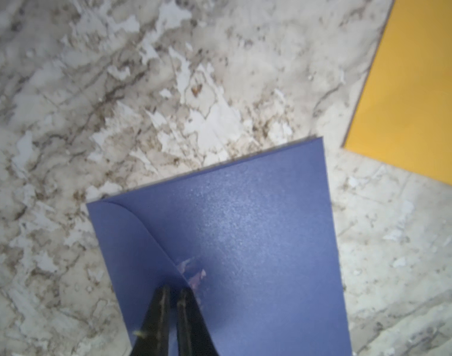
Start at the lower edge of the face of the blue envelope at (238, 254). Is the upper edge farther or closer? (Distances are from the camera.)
closer

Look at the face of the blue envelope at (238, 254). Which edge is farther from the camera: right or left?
right

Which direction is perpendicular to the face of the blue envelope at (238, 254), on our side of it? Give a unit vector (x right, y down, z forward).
x=0.31, y=0.12, z=-0.94

